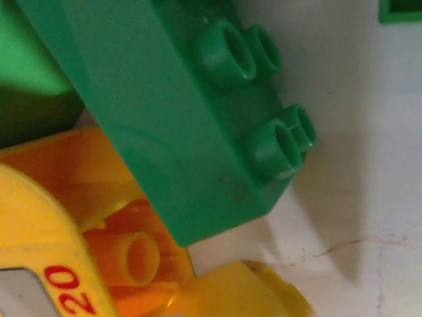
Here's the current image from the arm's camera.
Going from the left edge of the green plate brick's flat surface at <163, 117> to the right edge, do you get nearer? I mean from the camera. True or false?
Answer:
True.
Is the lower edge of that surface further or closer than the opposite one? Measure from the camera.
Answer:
Further.
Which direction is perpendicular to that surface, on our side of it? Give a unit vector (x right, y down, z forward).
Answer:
[-0.42, 0.29, -0.86]
